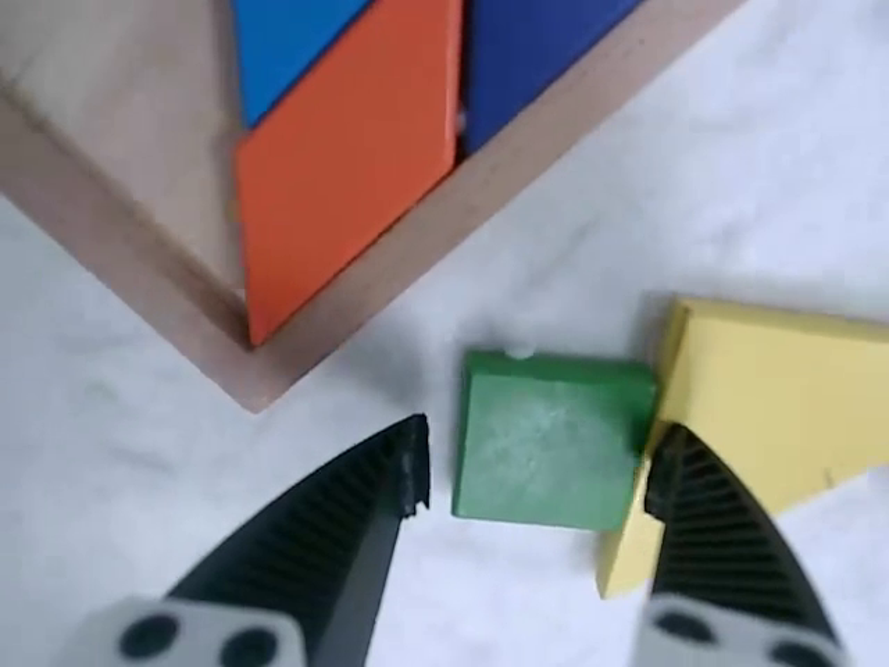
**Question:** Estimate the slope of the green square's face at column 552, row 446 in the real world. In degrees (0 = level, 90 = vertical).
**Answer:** 3°.

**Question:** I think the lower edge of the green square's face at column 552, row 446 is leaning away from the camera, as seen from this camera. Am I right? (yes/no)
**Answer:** Yes.

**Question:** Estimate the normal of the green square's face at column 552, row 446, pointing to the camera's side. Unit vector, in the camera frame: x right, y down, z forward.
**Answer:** [0.02, 0.46, -0.89]

